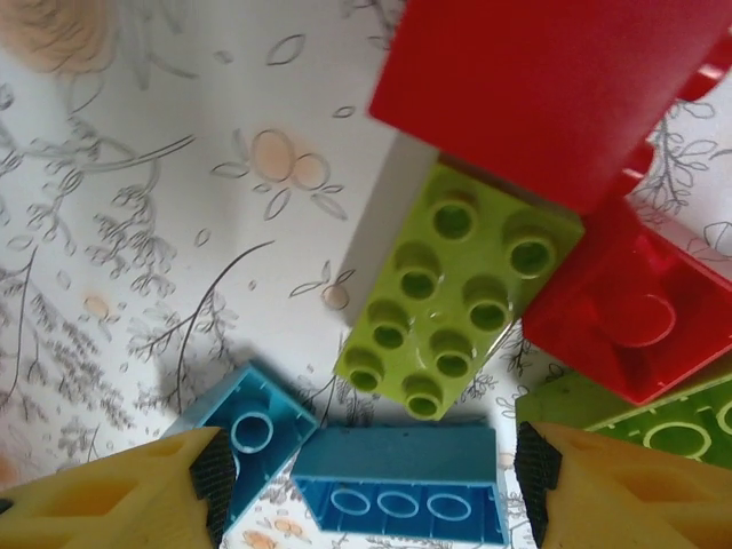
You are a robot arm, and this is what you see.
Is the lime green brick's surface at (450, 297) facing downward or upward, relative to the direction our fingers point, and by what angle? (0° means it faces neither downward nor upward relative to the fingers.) downward by 6°
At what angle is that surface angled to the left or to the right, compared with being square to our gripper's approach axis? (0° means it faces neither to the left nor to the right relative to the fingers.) to the left by 14°
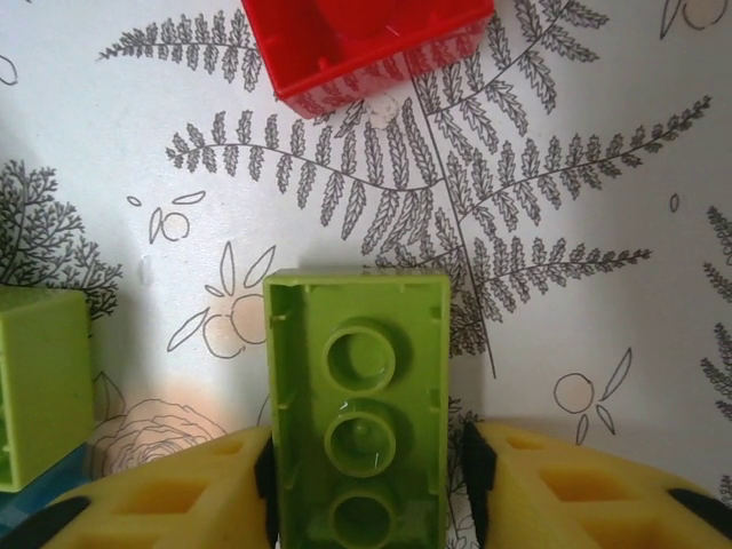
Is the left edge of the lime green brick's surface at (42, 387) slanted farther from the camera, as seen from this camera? nope
